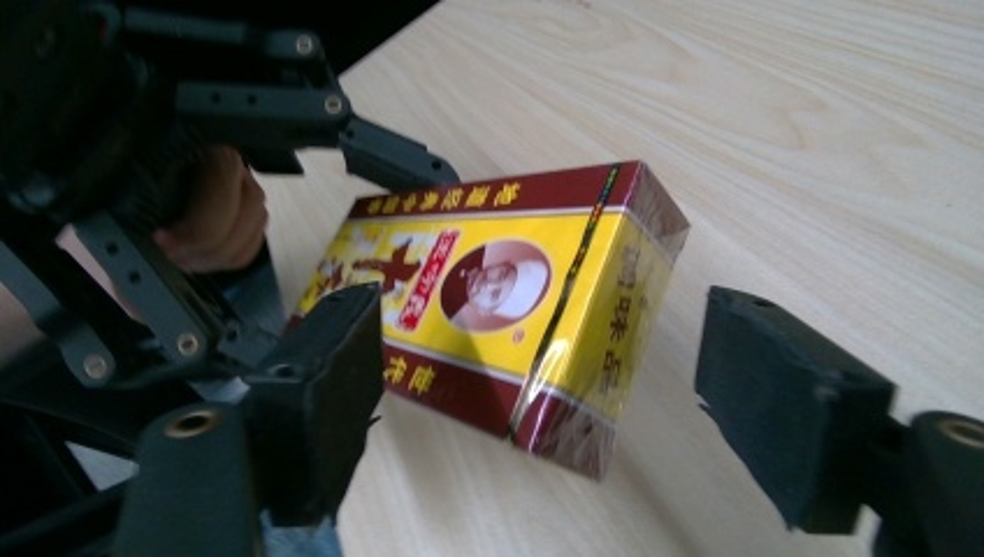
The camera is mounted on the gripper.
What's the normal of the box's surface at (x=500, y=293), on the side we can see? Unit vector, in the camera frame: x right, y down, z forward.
[-0.62, -0.43, -0.65]
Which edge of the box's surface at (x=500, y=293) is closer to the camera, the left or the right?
the right edge
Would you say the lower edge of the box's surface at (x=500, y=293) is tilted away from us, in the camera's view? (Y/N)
N
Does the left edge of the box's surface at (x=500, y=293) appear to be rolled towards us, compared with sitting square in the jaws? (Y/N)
N
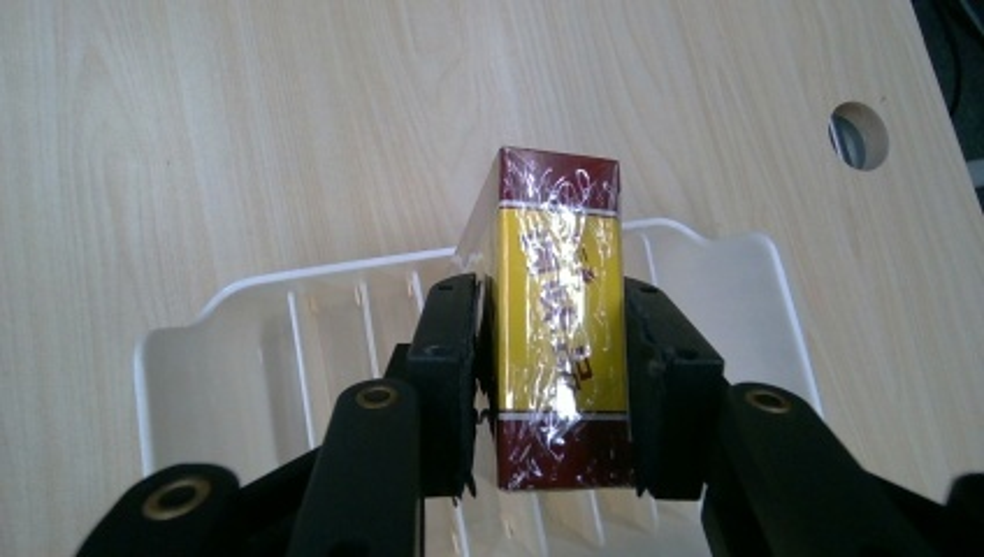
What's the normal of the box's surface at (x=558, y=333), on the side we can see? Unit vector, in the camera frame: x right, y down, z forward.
[0.17, -0.19, -0.97]
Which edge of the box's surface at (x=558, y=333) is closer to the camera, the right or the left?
the left edge
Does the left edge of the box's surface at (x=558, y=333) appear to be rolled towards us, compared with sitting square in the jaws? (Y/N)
Y
